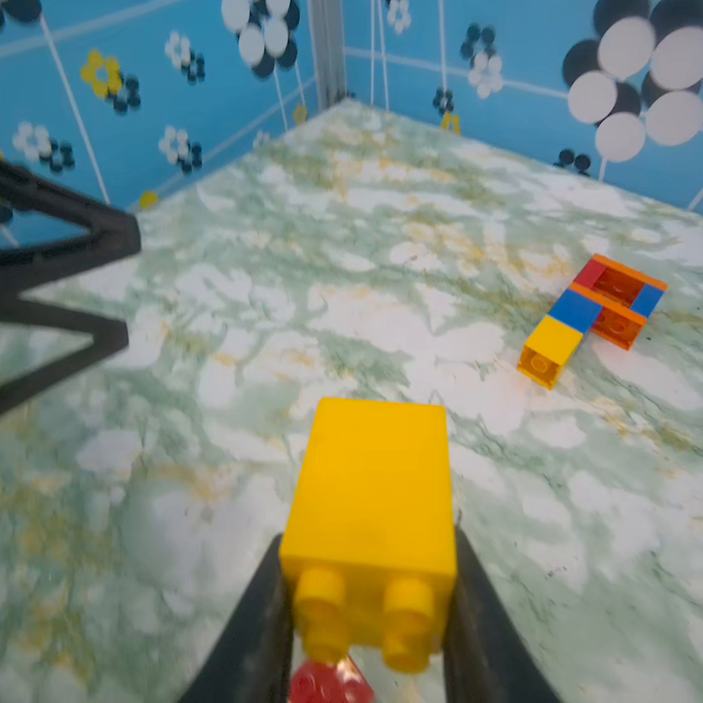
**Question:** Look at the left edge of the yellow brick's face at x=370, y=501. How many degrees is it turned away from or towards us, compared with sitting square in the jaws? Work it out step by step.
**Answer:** Normal (right, down, forward): [0.02, -0.77, -0.64]
Line between the fingertips: [1.00, 0.01, 0.00]
Result: 1 deg towards us

